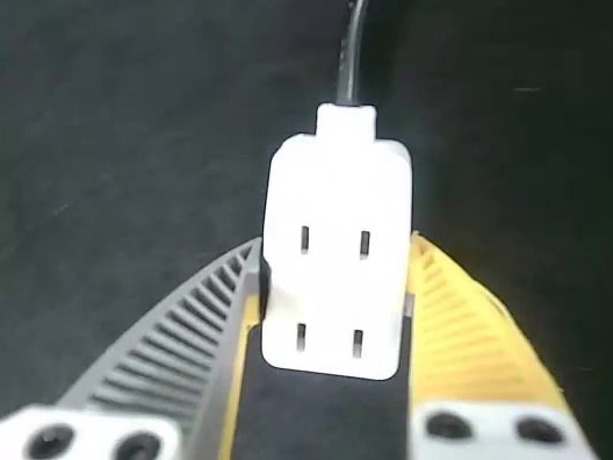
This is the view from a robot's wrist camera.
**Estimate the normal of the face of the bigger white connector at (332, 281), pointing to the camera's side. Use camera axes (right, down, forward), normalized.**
(-0.14, 0.30, -0.94)

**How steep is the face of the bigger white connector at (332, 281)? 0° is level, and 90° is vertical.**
4 deg

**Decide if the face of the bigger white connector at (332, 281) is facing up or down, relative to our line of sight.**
down

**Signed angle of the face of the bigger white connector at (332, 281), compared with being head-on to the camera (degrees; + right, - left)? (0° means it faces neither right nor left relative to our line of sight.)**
-6

